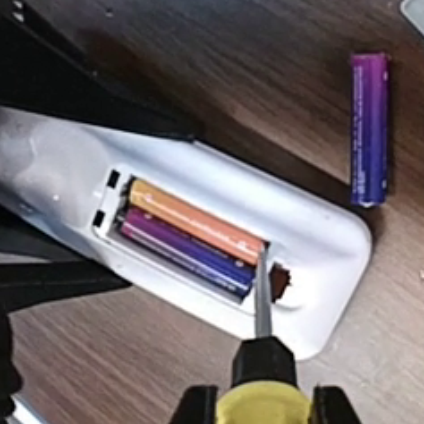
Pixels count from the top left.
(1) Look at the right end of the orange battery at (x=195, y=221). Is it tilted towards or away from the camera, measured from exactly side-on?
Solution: towards the camera
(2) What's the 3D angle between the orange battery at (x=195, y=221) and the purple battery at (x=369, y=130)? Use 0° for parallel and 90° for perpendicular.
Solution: 67 deg
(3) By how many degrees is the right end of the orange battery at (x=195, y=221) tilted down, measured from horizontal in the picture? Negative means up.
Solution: 27
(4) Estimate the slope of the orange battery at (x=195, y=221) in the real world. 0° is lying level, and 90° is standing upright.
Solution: 8 deg
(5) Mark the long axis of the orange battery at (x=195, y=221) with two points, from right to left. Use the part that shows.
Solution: (x=260, y=254) and (x=130, y=187)
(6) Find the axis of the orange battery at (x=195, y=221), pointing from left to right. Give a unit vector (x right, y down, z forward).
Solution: (0.88, 0.44, -0.16)
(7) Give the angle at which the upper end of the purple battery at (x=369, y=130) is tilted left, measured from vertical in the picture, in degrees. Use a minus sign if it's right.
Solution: -1
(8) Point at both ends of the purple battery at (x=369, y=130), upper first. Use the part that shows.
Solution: (x=371, y=54) and (x=367, y=206)
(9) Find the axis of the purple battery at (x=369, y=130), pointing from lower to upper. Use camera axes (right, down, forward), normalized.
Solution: (0.00, -0.97, -0.23)
